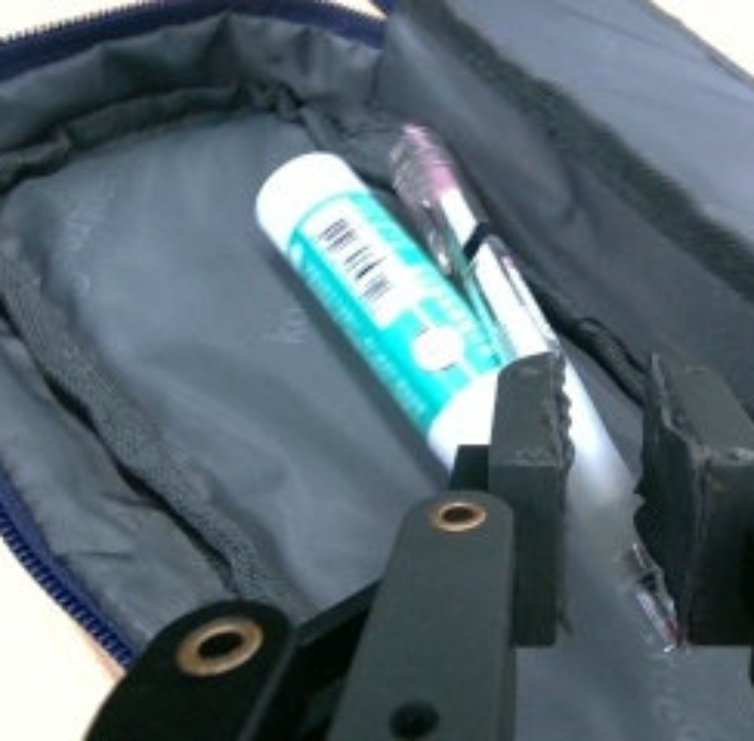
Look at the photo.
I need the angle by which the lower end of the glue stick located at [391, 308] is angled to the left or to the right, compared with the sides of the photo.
38° right
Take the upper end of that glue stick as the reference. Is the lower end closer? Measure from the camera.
Yes
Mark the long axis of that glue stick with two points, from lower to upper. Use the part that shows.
[492, 436] and [281, 166]
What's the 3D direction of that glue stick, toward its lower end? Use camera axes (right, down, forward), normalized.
(0.52, 0.73, -0.45)
